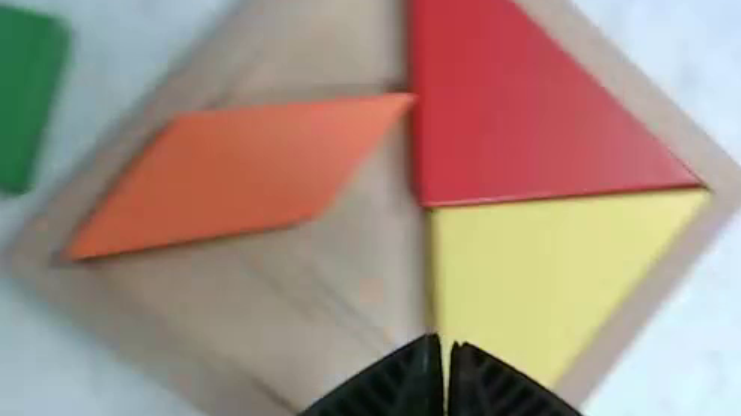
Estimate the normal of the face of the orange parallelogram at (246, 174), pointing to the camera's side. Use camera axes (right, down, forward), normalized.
x=0.00, y=-0.13, z=-0.99
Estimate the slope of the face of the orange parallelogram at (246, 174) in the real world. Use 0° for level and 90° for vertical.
1°
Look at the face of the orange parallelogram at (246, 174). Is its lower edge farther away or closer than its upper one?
closer
